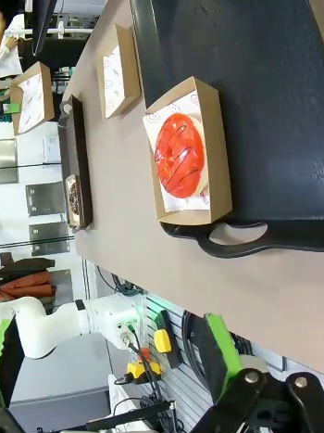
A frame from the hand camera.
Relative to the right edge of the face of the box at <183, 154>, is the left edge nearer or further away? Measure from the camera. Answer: Further away.
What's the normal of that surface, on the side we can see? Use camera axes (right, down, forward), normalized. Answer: x=-0.86, y=0.10, z=-0.49
